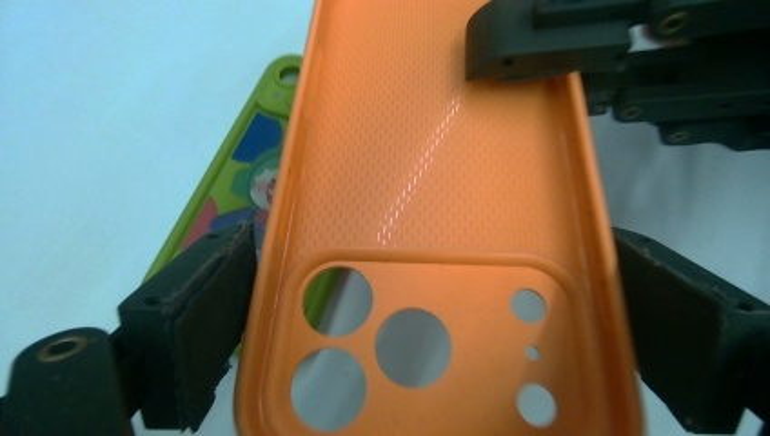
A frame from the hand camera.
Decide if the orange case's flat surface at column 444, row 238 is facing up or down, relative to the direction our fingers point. Up
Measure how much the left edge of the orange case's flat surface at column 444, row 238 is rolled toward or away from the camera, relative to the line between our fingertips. 1 deg away
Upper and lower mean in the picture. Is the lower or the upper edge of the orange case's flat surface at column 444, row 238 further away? Upper
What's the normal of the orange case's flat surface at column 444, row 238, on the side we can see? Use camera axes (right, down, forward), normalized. (-0.01, -0.36, -0.93)
